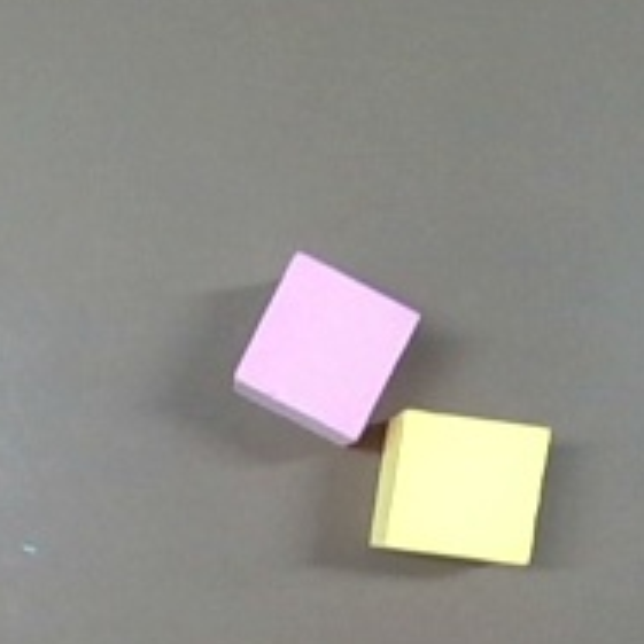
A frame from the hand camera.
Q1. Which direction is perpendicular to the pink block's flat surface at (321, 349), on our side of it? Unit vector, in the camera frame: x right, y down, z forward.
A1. x=0.07, y=-0.13, z=-0.99

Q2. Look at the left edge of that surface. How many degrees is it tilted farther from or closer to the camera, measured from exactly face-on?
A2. Closer to the camera by 4 deg

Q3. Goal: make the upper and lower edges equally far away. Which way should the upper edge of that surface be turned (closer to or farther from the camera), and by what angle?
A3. Turn it closer to the camera by 6 deg

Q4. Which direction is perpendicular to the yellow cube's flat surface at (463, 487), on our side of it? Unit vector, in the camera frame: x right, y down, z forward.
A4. x=0.07, y=-0.16, z=-0.99

